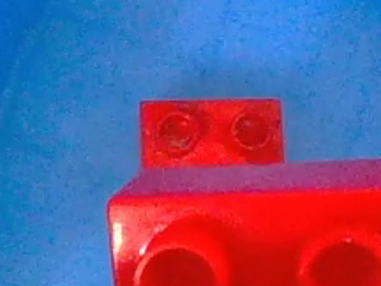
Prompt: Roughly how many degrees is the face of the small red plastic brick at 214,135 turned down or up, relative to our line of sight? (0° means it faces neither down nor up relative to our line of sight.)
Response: up by 7 degrees

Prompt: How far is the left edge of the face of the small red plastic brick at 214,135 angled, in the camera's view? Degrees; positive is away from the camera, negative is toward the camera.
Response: -4

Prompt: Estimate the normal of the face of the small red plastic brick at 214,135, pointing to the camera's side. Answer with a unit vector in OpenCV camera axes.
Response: (0.04, -0.11, -0.99)

